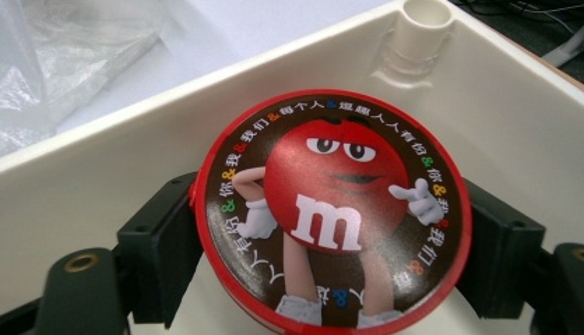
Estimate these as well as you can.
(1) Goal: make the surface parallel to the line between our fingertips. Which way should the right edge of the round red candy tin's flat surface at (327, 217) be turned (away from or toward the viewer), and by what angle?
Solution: Turn it 2 deg toward the viewer
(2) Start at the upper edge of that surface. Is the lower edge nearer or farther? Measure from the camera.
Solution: Nearer
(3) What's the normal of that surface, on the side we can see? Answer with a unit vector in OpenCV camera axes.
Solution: x=0.06, y=-0.48, z=-0.87
